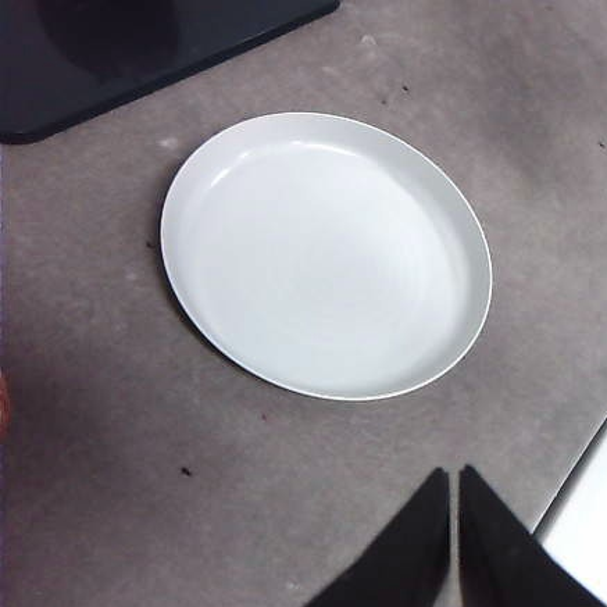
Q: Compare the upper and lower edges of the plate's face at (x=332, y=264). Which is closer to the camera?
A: Lower
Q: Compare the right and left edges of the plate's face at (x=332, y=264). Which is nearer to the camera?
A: Left
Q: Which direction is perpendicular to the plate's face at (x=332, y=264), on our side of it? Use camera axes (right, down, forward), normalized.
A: x=0.19, y=-0.43, z=-0.88
